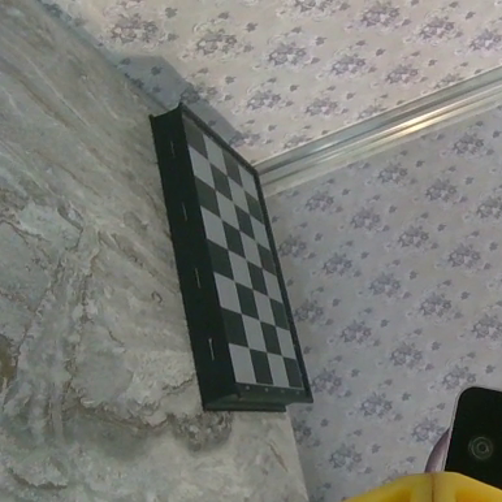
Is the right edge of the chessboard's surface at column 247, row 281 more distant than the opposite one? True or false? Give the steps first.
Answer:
Normal (right, down, forward): (0.85, -0.36, -0.38)
Result: true
